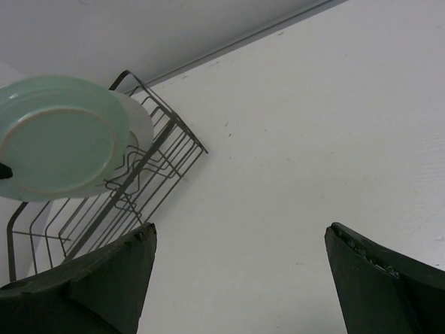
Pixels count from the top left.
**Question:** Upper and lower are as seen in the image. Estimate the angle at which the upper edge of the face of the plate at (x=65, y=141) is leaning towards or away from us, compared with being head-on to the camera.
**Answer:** 31 deg towards

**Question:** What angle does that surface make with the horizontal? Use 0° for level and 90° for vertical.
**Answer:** 77 deg

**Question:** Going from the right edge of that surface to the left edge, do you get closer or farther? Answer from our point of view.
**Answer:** Closer

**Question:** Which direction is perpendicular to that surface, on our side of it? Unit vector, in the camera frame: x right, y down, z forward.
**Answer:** x=0.64, y=0.55, z=-0.54

